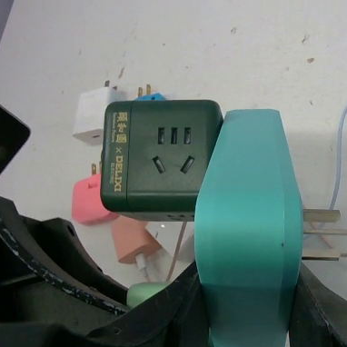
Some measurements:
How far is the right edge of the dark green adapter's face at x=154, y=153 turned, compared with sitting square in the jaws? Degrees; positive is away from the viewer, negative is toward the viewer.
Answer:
-1
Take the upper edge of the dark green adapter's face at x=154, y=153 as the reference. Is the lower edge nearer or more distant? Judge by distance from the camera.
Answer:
Nearer.
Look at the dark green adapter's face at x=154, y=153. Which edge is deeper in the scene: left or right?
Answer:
Left.
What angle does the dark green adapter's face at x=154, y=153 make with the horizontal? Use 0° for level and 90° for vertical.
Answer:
23°.
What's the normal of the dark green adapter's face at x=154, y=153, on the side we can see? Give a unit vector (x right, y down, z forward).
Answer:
x=-0.22, y=-0.26, z=-0.94
